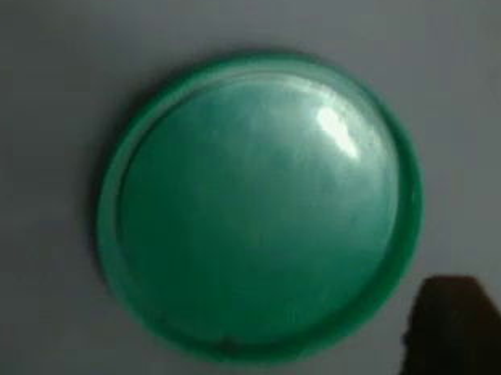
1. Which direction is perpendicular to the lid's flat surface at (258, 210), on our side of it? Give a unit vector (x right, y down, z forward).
x=0.22, y=0.39, z=-0.90
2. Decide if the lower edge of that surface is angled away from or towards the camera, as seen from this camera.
Away
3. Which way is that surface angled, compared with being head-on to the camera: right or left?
Right
